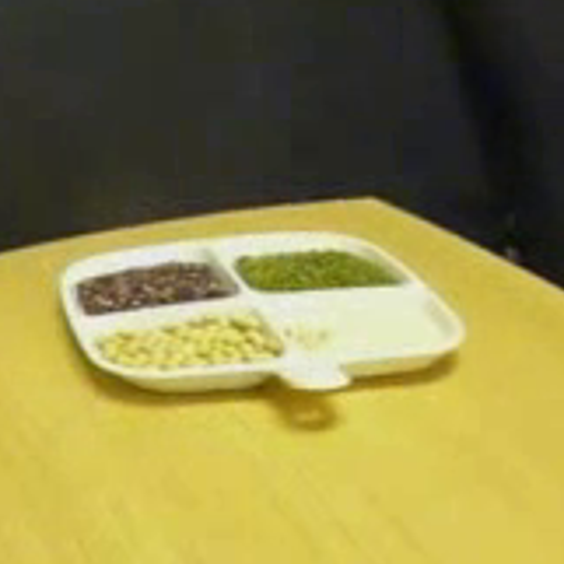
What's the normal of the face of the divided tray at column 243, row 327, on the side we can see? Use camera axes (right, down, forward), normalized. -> [-0.11, -0.91, -0.41]
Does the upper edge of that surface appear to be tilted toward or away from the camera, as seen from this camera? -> Away from the camera
